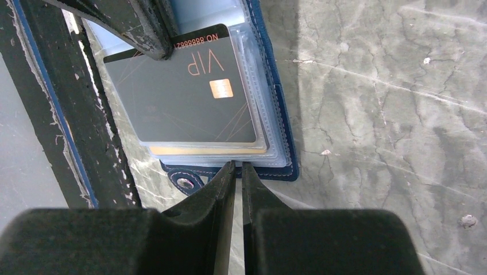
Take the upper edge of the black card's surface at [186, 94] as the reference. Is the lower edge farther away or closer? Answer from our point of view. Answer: farther away
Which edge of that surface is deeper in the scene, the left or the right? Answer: left
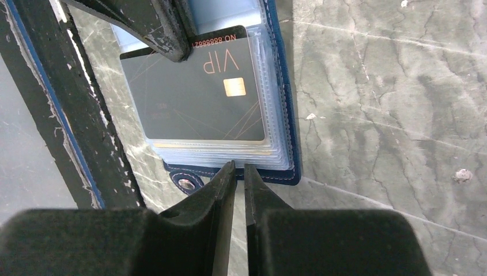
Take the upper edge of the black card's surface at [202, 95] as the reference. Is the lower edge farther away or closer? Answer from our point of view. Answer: farther away
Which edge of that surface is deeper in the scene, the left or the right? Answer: left
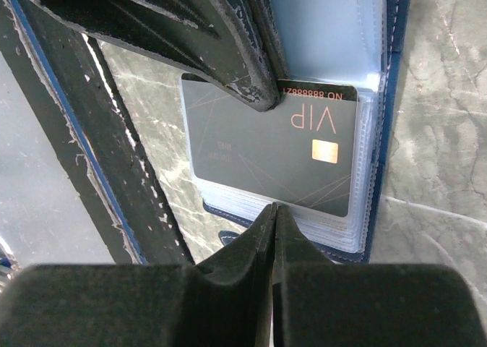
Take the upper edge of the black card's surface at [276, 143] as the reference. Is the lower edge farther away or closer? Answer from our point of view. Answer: farther away
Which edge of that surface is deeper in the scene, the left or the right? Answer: left
